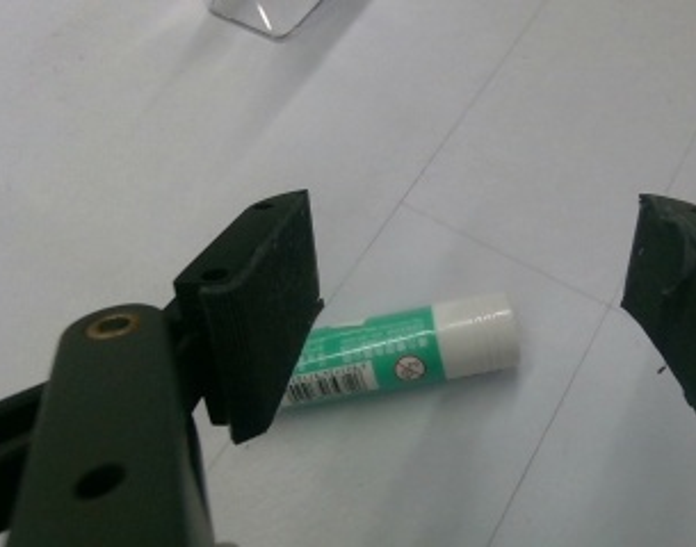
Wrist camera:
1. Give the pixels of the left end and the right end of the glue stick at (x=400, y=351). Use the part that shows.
(x=279, y=377) and (x=515, y=326)
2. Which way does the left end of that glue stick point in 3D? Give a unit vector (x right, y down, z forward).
[-0.96, 0.21, 0.16]
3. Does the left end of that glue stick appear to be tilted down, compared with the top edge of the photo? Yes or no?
yes
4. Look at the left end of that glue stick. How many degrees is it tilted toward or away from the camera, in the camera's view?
away by 6 deg
